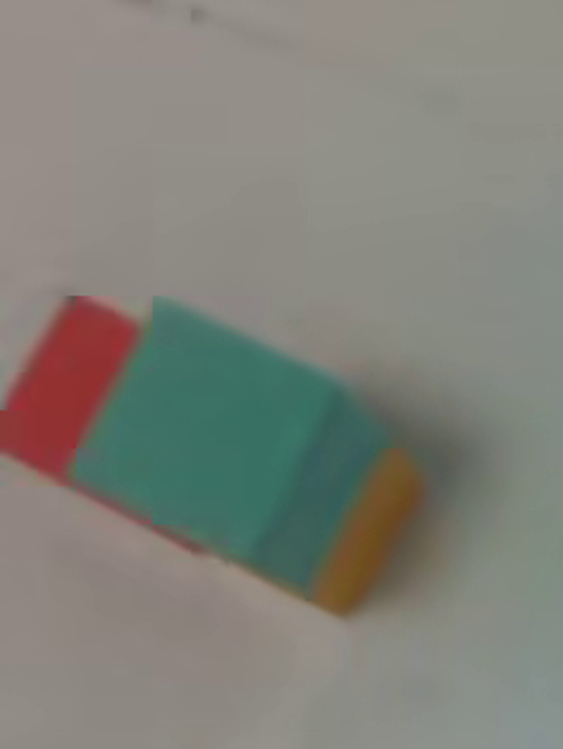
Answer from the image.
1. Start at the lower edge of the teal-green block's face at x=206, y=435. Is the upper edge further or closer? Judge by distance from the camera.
Further.
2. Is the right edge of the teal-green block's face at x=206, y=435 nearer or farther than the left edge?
Nearer.
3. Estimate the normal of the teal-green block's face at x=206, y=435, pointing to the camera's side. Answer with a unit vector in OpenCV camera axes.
[-0.25, -0.33, -0.91]
